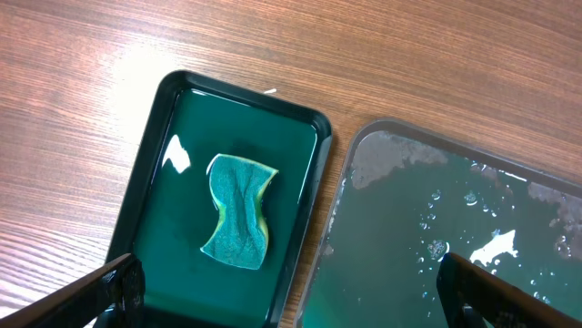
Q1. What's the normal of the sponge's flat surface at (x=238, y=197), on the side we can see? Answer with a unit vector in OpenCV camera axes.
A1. (0.09, 0.03, -1.00)

